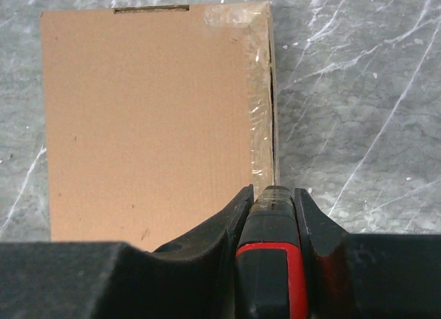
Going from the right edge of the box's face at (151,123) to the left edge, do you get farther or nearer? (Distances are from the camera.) Farther.
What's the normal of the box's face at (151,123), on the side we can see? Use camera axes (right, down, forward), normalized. x=-0.27, y=0.06, z=-0.96
